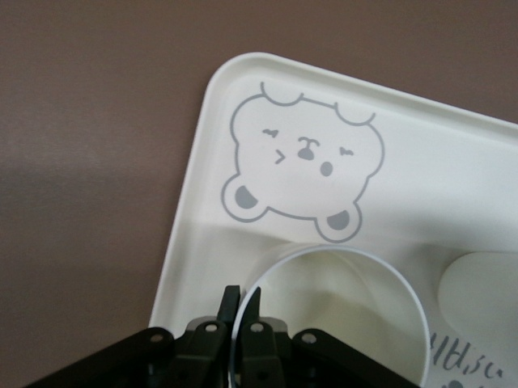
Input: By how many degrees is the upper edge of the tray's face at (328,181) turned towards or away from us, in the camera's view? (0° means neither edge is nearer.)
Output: away by 2 degrees
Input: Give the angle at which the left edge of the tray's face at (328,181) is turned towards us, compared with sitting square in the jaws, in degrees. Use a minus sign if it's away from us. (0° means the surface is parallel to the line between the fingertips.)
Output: 5
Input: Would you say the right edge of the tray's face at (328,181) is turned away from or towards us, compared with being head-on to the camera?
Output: away
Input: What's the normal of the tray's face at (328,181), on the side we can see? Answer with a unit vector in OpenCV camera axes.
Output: x=0.08, y=0.00, z=-1.00
